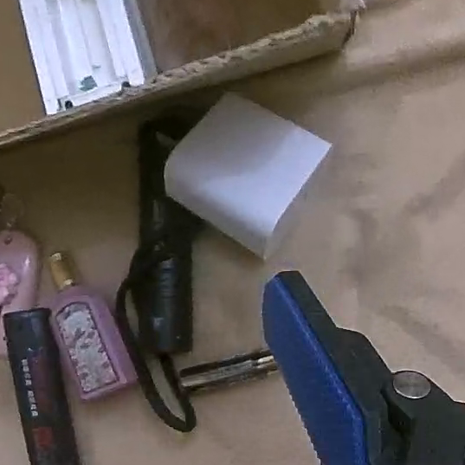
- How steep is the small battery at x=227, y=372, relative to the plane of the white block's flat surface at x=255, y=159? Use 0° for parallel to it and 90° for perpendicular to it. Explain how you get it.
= Ends: right x=276, y=359; left x=178, y=383
Axis, left to right (right, down, forward): x=0.93, y=-0.31, z=-0.20
Other normal: x=0.09, y=-0.44, z=-0.89
Result: 24 degrees
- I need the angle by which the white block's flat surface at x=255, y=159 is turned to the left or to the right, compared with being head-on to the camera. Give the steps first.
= Normal (right, down, forward): x=0.09, y=-0.44, z=-0.89
Result: 8 degrees right
